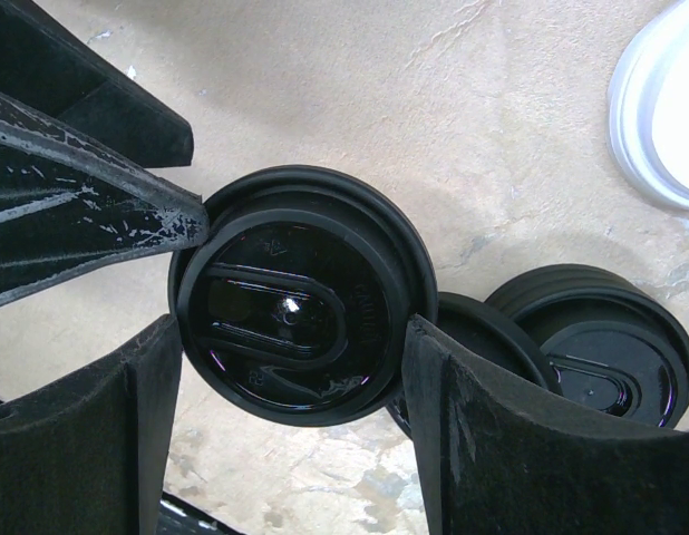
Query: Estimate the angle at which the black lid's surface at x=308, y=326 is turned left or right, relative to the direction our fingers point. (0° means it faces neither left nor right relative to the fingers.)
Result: Left by 11°.
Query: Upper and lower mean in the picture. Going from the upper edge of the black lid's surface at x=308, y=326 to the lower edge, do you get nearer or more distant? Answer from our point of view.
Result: More distant.
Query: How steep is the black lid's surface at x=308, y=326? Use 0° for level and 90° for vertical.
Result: 3°.
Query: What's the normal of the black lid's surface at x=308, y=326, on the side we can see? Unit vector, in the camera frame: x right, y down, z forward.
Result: [-0.06, 0.25, -0.97]
